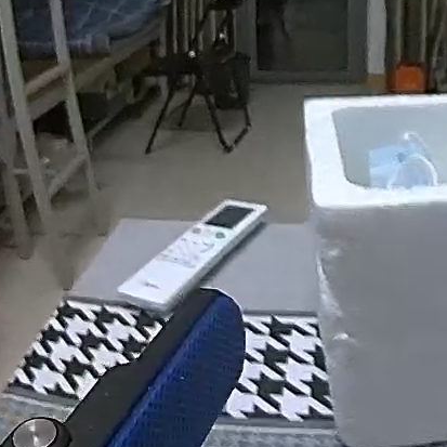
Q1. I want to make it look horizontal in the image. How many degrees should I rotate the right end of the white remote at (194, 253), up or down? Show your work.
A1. Ends: right (261, 199); left (129, 308)
Result: turn it 39° down

